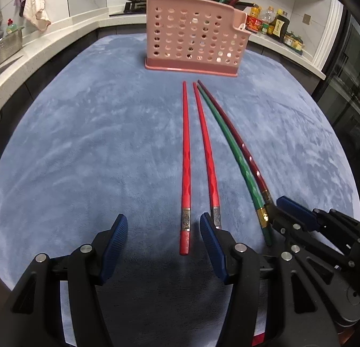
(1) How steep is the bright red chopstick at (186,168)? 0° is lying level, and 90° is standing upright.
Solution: 0 deg
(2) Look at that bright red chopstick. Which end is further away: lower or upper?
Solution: upper
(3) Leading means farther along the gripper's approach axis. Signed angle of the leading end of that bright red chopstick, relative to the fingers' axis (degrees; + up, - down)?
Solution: 46
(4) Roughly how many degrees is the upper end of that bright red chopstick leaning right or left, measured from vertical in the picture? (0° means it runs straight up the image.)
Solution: 0 deg
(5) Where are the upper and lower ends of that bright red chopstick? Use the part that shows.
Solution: (184,81) and (184,255)
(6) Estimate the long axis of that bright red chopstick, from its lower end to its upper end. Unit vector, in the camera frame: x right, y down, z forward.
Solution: x=0.02, y=-0.88, z=0.48
